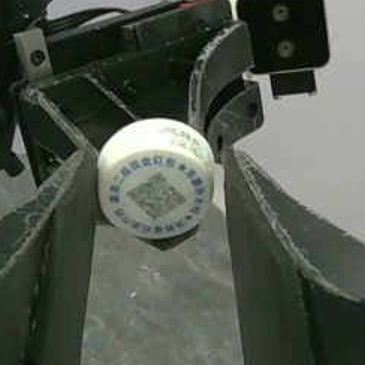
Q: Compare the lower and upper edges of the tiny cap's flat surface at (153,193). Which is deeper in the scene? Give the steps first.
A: Normal (right, down, forward): x=0.02, y=0.57, z=-0.82
Result: The lower edge.
